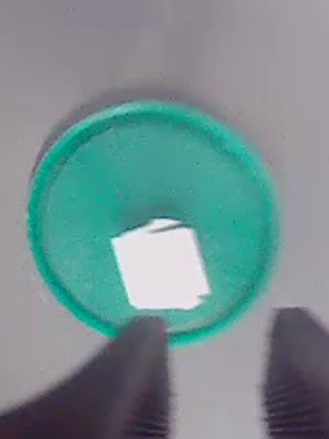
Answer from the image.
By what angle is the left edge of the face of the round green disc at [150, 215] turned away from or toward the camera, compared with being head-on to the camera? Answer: away from the camera by 7°
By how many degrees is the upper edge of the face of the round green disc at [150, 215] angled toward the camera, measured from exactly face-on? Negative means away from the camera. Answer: -1
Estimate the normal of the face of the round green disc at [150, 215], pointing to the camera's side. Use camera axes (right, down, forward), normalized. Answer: x=-0.10, y=0.00, z=-1.00
